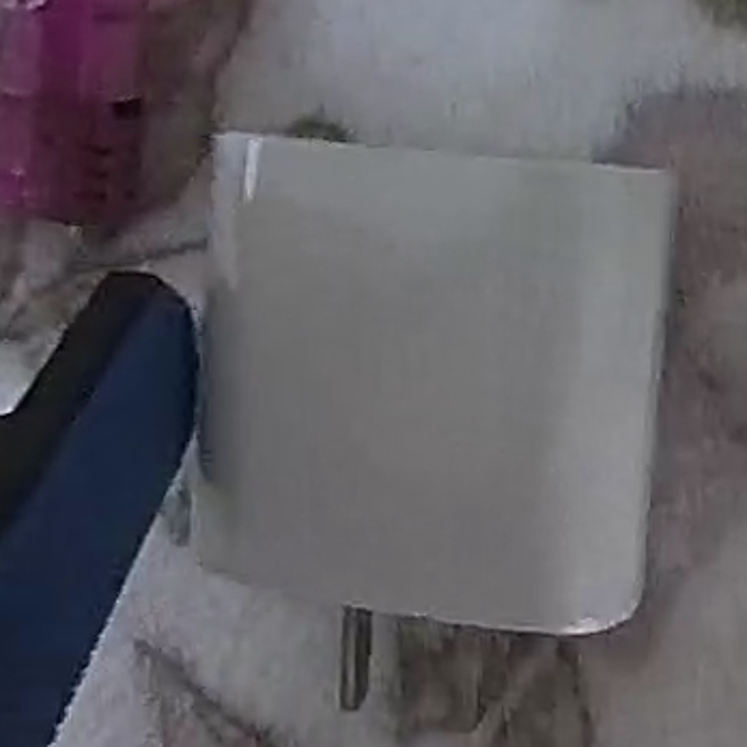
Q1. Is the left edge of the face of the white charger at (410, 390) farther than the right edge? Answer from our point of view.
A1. yes

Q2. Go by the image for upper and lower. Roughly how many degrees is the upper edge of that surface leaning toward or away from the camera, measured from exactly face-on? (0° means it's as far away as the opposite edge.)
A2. 8 degrees toward the camera

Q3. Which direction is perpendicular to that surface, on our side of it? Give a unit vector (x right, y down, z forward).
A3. x=-0.24, y=0.13, z=-0.96

